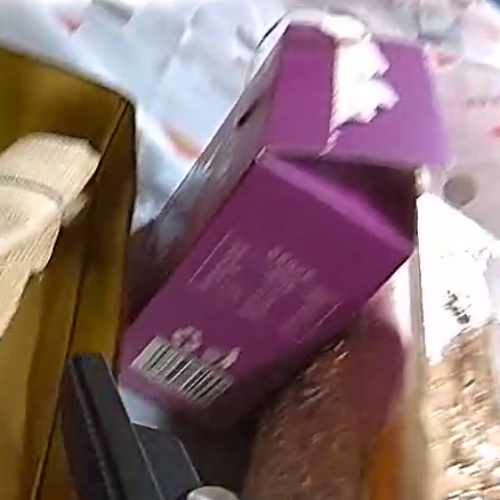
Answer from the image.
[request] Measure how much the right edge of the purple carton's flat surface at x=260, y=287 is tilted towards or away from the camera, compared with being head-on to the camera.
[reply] 8 deg towards the camera
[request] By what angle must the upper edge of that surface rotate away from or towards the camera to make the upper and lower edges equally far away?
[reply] Turn it 41 deg away from the camera
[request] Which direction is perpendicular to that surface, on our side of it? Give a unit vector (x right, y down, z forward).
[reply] x=-0.11, y=0.61, z=-0.78
